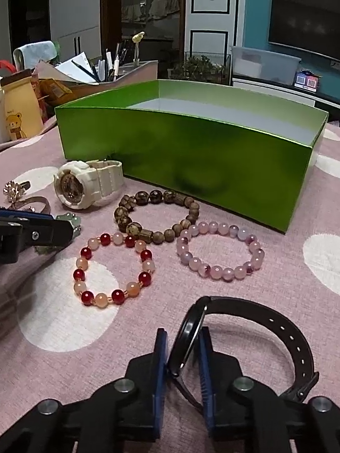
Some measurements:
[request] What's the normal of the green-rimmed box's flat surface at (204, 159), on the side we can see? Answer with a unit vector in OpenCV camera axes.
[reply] x=-0.56, y=0.55, z=-0.62
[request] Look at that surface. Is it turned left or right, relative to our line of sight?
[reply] left
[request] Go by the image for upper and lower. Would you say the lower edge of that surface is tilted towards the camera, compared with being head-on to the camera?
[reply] no
